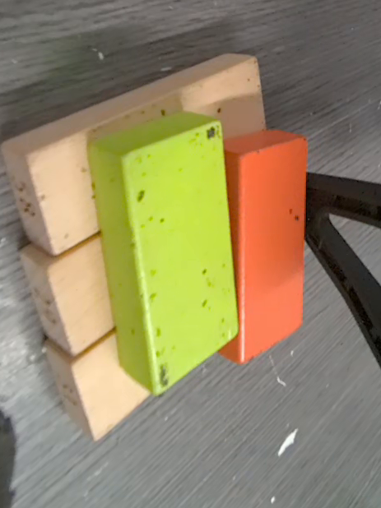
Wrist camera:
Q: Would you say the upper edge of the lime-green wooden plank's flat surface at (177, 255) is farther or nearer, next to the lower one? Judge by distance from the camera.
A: Nearer.
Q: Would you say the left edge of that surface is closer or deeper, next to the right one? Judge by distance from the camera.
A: Closer.
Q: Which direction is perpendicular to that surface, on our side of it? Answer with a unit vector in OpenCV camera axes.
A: (0.63, 0.29, -0.72)
